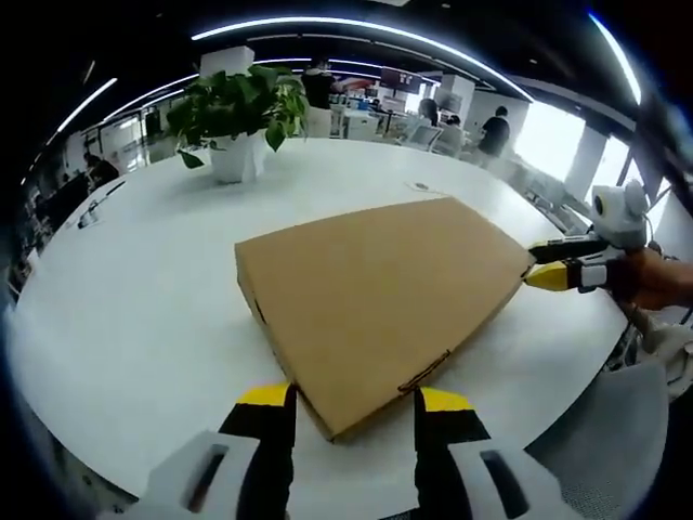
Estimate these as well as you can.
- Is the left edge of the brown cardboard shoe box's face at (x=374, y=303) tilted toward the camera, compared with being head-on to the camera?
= Yes
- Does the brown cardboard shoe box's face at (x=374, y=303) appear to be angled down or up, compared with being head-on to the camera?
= Up
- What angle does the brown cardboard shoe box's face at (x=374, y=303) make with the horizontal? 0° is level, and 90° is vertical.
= 2°
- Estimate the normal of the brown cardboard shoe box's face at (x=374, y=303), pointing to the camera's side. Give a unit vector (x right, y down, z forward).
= x=0.12, y=-0.74, z=-0.66
